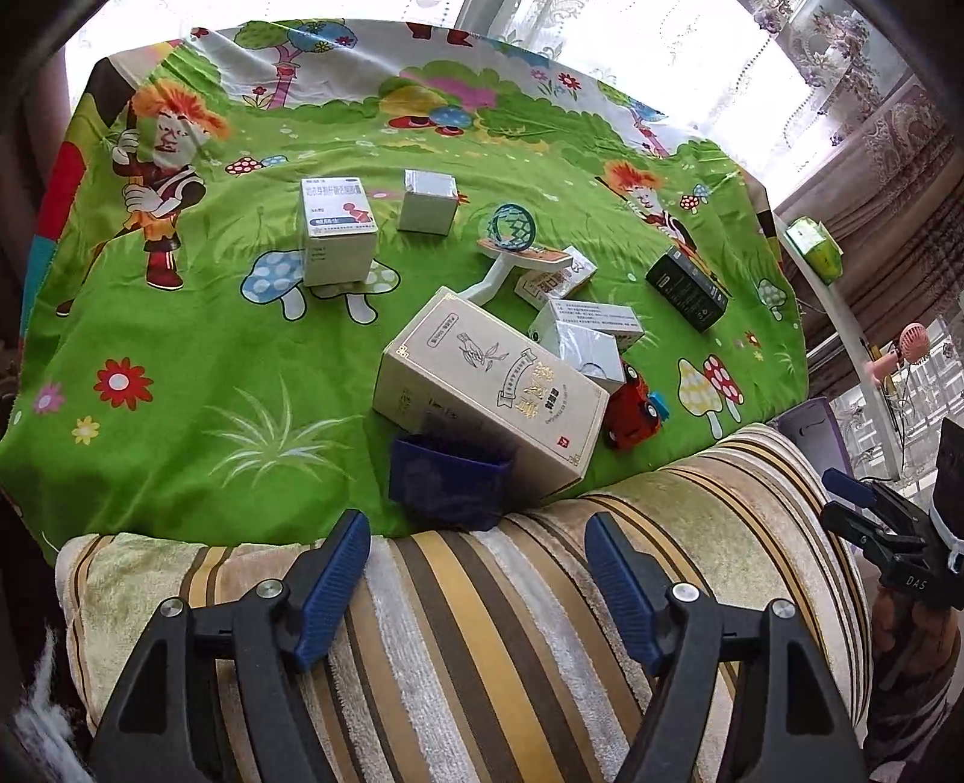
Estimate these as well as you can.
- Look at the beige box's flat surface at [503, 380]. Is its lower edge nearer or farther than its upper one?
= Nearer
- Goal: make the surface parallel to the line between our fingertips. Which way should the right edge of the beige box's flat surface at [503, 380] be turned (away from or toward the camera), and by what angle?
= Turn it toward the camera by 17°
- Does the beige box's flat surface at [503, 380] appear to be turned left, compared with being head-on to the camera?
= No
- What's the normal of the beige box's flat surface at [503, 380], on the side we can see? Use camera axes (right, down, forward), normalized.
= [0.32, -0.46, -0.83]
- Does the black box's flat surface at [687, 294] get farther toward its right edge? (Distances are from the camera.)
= No
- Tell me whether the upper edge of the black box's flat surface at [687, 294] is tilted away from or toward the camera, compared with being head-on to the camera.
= Toward
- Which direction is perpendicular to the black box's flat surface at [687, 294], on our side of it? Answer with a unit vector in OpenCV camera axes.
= [-0.61, 0.56, -0.57]
